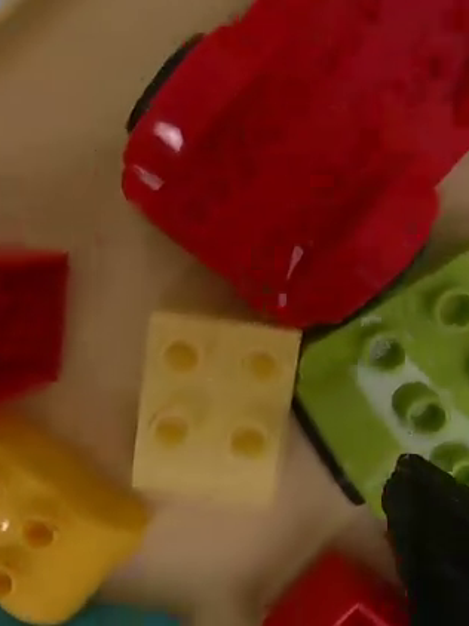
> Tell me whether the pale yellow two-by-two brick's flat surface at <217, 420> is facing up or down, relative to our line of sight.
Down
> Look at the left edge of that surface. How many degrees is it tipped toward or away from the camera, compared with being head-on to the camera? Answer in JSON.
{"direction": "none", "degrees": 0}
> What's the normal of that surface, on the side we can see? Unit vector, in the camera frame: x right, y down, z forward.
(0.02, 0.16, -0.99)
